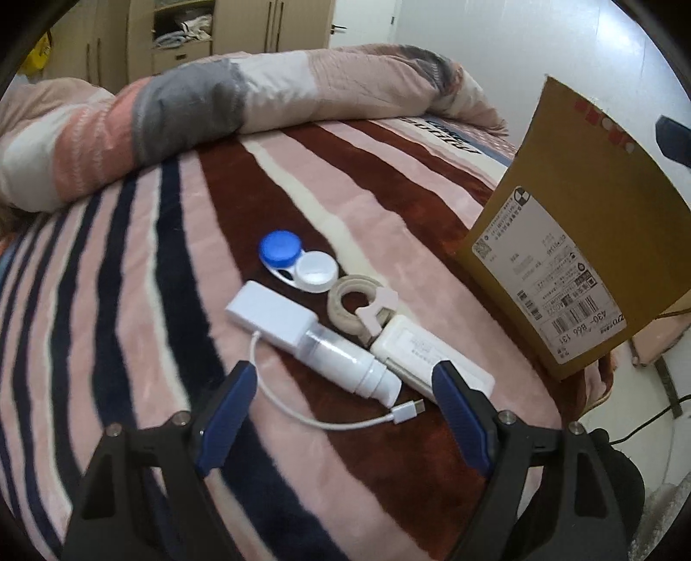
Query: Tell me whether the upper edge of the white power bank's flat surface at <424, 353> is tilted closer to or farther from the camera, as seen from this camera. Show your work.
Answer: Normal (right, down, forward): x=0.15, y=-0.63, z=-0.77
Result: Farther from the camera
